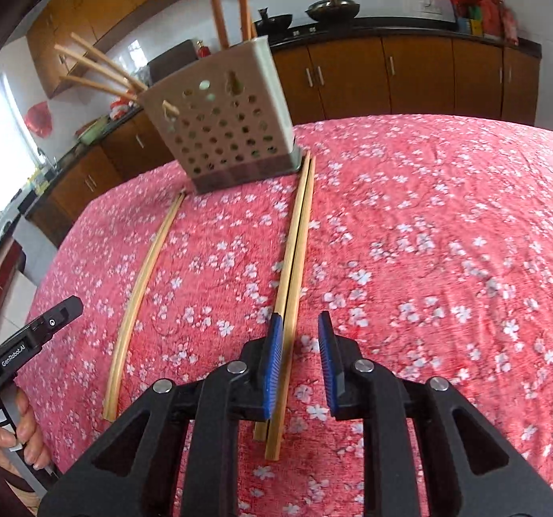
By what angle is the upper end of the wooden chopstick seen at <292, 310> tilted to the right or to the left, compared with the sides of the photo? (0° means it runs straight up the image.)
8° right
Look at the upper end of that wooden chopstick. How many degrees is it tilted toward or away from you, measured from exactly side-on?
37° away
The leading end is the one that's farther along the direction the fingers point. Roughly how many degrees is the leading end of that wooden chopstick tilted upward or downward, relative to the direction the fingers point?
39° up
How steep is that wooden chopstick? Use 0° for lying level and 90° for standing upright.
1°
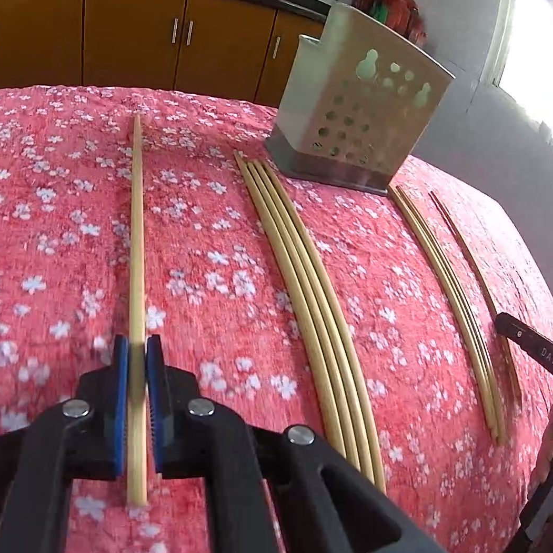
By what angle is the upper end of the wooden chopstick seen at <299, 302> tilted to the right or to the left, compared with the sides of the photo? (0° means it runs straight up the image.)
18° left
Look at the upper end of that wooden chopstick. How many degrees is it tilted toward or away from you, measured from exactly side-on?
32° away
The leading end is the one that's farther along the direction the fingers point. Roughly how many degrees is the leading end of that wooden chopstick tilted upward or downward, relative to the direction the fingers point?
38° up
